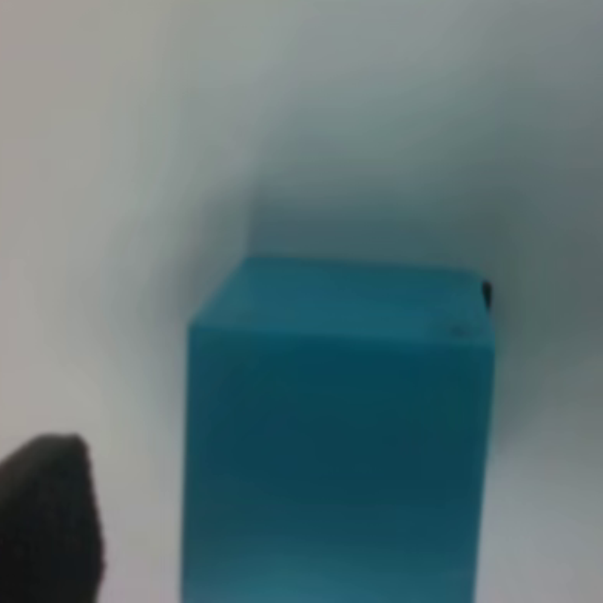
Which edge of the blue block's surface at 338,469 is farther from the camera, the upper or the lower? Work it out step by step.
Normal (right, down, forward): (-0.08, 0.21, -0.98)
Result: The lower edge.
